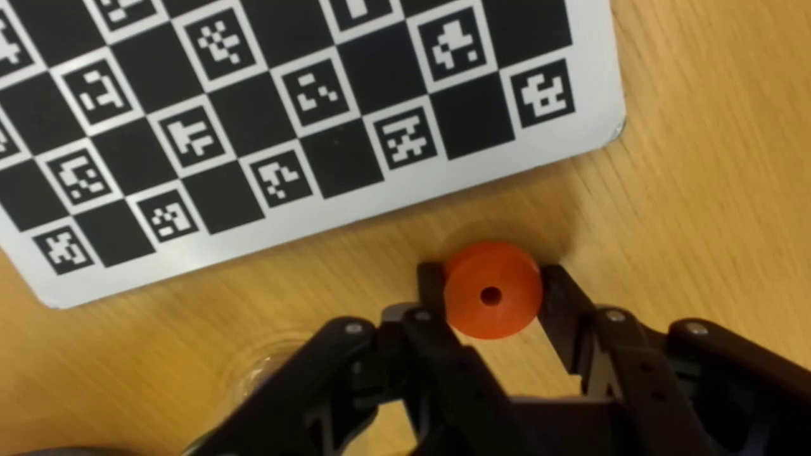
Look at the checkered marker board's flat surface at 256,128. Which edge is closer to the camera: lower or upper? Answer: The upper edge
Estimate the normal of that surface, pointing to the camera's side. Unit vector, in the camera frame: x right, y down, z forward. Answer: [-0.05, 0.38, -0.92]
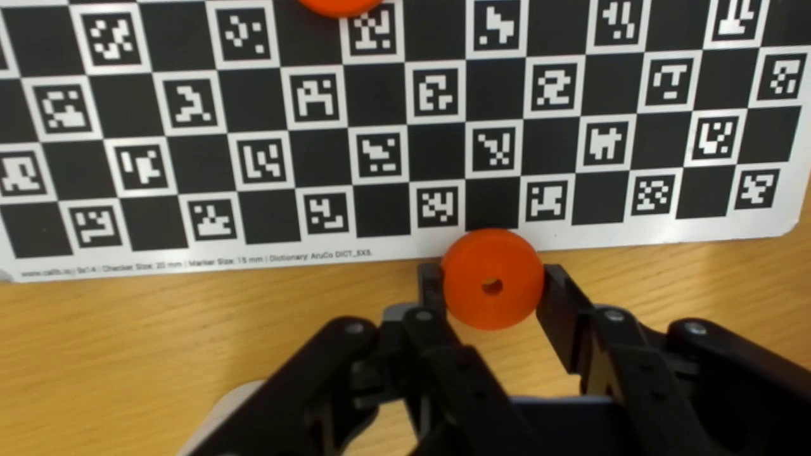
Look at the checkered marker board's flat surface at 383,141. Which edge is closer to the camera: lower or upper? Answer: The upper edge
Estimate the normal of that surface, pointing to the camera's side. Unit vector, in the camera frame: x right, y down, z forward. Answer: [0.06, 0.33, -0.94]
